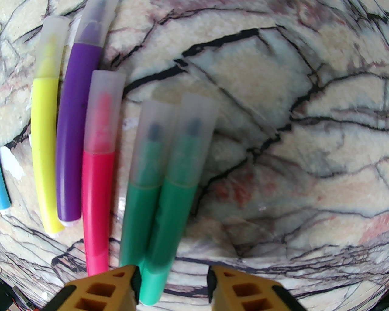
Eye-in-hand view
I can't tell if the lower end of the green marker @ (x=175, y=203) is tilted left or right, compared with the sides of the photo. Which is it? left
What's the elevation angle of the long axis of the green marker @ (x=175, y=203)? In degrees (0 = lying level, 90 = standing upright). 3°
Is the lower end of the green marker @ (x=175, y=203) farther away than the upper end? yes
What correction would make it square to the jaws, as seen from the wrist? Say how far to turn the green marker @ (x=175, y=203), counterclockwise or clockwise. turn it 15° counterclockwise
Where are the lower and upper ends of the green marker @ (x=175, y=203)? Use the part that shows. (x=145, y=304) and (x=204, y=96)
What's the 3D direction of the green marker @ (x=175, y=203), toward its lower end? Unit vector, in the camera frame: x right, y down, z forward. [-0.26, 0.94, 0.21]
